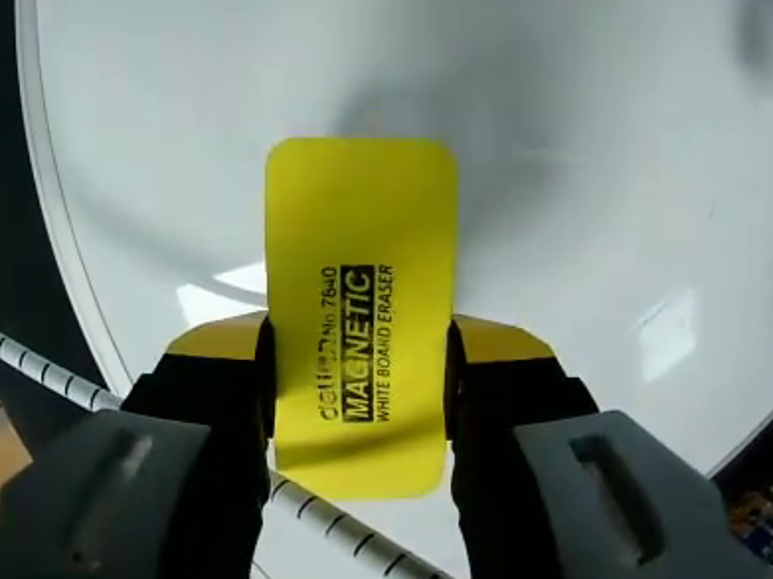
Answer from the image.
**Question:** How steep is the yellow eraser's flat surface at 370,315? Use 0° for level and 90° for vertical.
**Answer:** 4 deg.

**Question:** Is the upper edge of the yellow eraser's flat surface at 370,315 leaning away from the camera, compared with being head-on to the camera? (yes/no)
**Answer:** No.

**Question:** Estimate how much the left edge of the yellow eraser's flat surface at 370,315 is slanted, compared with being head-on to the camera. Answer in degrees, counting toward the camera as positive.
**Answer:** 2

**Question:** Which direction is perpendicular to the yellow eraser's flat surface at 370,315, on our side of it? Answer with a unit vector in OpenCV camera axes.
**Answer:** (0.07, 0.23, -0.97)

